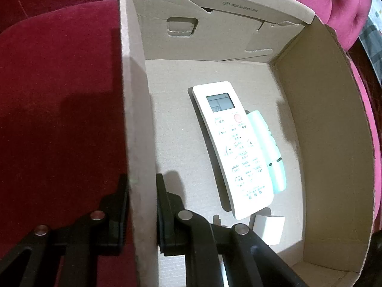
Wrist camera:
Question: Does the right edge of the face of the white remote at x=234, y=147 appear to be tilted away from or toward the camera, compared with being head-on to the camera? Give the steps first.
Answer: Normal (right, down, forward): [0.22, -0.32, -0.92]
Result: away

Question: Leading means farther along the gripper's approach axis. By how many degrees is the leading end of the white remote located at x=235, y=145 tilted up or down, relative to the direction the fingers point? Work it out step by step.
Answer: Ends: upper x=207, y=80; lower x=256, y=214
Axis, lower to upper (right, down, forward): [-0.31, -0.92, 0.25]
Fingers: [-0.28, -0.32, 0.90]
Result: up by 52 deg

